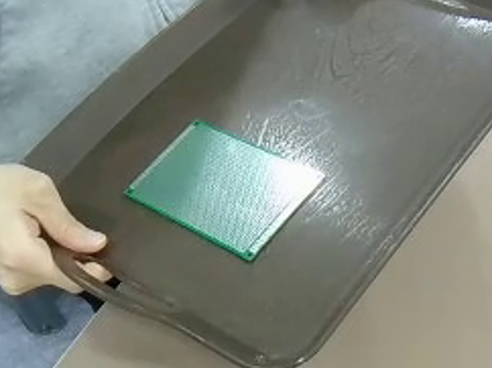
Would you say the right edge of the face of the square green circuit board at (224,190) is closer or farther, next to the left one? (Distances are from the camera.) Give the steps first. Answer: Normal (right, down, forward): (-0.21, -0.65, -0.73)
Result: closer
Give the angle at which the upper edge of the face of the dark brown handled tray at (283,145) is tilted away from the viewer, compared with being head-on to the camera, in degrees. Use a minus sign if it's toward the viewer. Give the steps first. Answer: Normal (right, down, forward): (-0.23, -0.64, -0.73)
Result: 44
